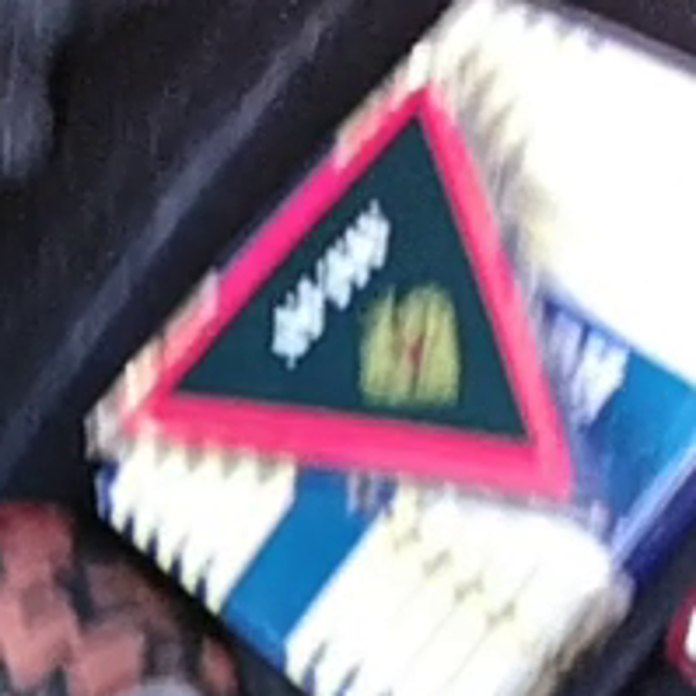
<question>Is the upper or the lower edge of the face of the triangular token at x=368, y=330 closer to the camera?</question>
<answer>The lower edge</answer>
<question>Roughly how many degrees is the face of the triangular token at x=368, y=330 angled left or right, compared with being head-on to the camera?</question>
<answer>Left by 25 degrees</answer>
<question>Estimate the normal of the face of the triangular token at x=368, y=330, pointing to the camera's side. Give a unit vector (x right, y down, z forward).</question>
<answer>[-0.39, -0.41, -0.82]</answer>
